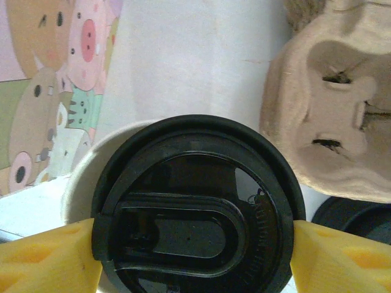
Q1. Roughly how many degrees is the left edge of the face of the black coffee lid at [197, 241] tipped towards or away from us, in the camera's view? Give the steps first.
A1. Normal (right, down, forward): [0.02, -0.02, -1.00]
Result: 2° towards

